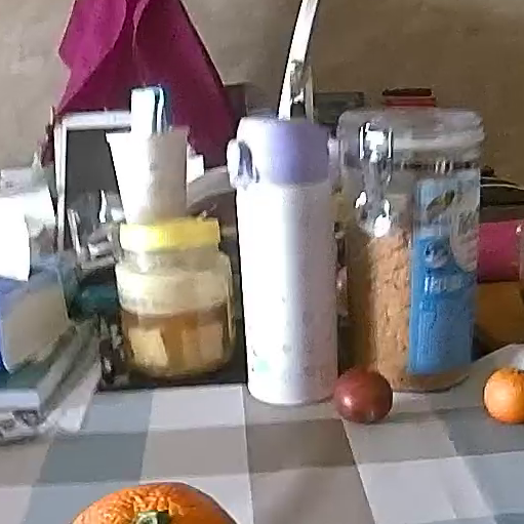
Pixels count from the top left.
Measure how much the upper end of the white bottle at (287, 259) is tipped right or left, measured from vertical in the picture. left by 2 degrees
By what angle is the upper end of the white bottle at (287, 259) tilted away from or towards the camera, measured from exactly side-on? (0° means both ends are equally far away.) towards by 14 degrees
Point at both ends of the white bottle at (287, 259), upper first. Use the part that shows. (279, 115) and (291, 404)
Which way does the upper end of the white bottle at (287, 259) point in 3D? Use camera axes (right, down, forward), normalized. (-0.05, -0.97, -0.24)
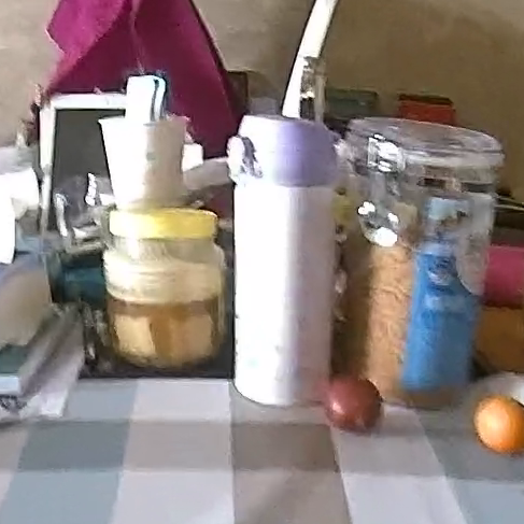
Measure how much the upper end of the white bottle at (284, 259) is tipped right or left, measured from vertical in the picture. left by 1 degree
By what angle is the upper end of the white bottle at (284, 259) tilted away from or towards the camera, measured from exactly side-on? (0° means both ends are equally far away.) towards by 15 degrees
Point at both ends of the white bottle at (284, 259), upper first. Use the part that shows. (279, 116) and (284, 404)
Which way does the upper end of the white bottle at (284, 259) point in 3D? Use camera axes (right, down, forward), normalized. (-0.01, -0.97, -0.25)
